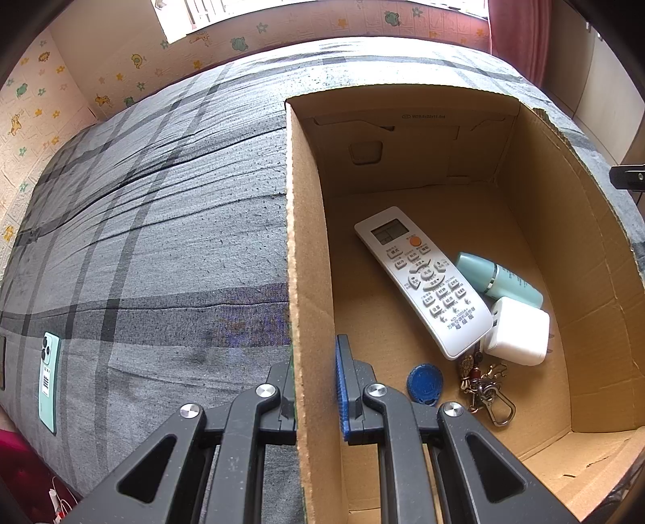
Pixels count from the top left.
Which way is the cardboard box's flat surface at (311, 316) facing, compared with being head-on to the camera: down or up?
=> up
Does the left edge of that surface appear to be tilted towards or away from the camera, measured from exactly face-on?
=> towards
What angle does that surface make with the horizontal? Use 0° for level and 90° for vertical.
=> 76°
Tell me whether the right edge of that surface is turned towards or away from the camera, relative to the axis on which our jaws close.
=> away
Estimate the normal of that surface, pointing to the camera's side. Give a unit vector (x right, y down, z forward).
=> (0.92, -0.25, -0.29)
